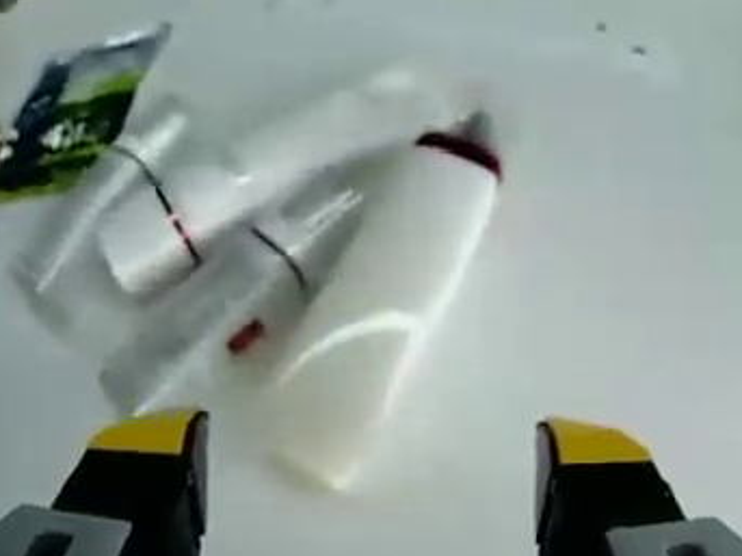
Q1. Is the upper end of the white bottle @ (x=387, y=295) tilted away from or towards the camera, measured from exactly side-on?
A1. away from the camera

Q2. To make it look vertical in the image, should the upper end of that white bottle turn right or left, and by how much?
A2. turn it left by 28°

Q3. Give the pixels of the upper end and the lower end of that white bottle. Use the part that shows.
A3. (x=477, y=118) and (x=290, y=467)

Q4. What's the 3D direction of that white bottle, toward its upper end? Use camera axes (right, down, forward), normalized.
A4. (0.45, -0.82, 0.36)

